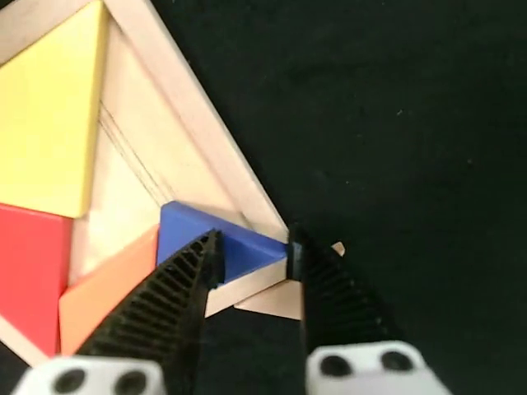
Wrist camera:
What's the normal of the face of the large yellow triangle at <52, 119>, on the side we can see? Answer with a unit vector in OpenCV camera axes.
[0.07, 0.41, -0.91]
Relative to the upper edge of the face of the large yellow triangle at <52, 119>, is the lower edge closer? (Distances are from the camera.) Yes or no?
no
